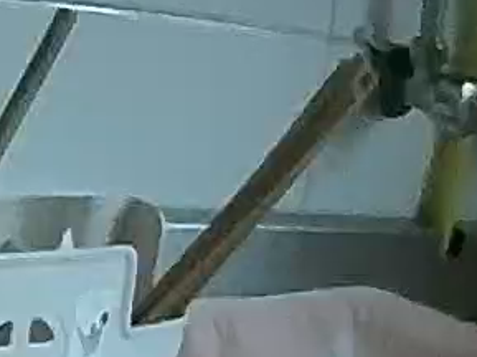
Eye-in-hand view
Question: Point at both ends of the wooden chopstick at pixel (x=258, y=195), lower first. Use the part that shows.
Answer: (x=139, y=329) and (x=371, y=58)

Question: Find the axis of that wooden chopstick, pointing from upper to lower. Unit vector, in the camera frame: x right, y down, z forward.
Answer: (-0.65, 0.74, 0.18)

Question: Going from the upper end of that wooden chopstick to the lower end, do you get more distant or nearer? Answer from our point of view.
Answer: more distant

